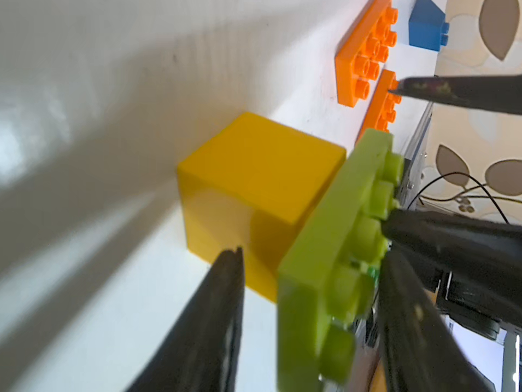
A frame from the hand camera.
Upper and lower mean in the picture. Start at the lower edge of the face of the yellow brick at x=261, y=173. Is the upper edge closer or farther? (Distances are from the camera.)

farther

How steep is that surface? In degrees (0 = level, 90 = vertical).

88°

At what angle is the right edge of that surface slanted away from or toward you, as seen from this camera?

toward by 7°

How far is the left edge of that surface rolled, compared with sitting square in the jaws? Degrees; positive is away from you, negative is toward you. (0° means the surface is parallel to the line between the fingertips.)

0

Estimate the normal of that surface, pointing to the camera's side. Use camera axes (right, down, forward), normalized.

[-0.09, -0.69, -0.72]

